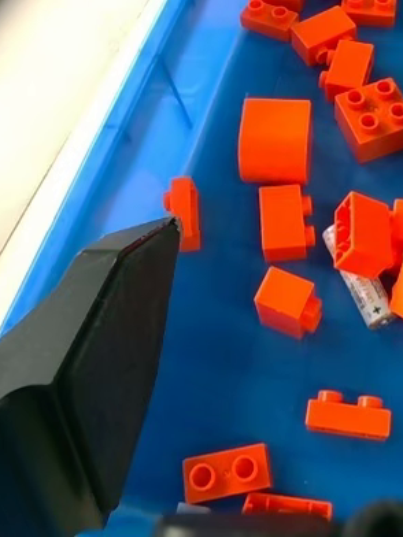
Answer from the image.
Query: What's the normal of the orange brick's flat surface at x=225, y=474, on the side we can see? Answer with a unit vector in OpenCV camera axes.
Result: (-0.13, -0.47, -0.87)
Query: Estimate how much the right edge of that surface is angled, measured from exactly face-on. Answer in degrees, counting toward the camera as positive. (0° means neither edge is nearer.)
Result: 5
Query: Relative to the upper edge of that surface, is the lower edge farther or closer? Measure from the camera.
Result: closer
